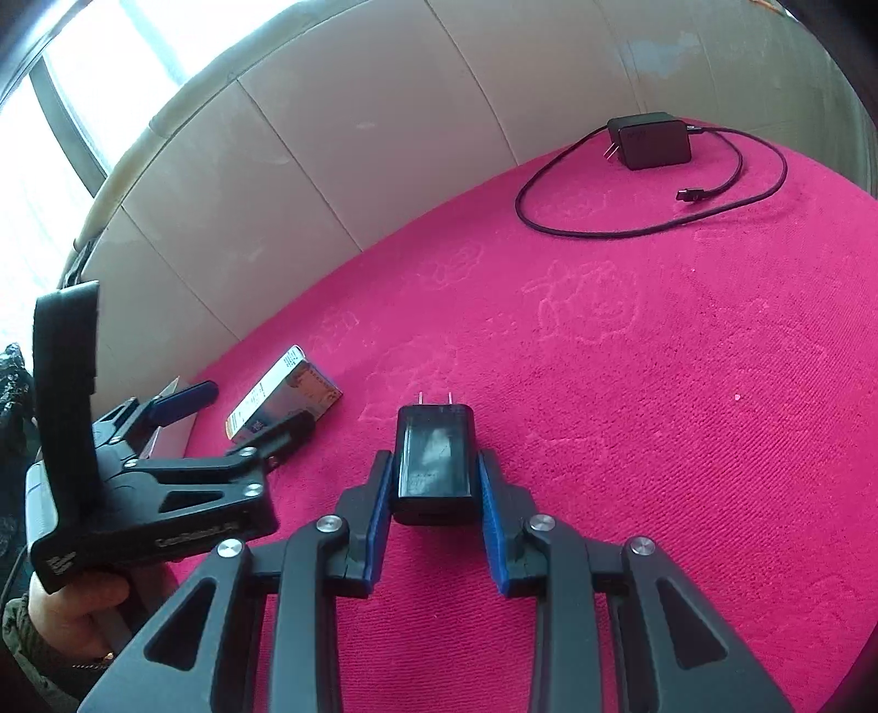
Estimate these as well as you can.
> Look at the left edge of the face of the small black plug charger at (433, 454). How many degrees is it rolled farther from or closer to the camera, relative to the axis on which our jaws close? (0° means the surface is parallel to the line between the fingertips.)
4° farther from the camera.
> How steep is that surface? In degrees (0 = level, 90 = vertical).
26°.
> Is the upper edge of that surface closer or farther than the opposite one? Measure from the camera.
Farther.
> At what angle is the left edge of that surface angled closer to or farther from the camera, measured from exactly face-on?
4° farther from the camera.
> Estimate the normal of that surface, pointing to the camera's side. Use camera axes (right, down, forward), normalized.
[-0.05, -0.80, -0.59]
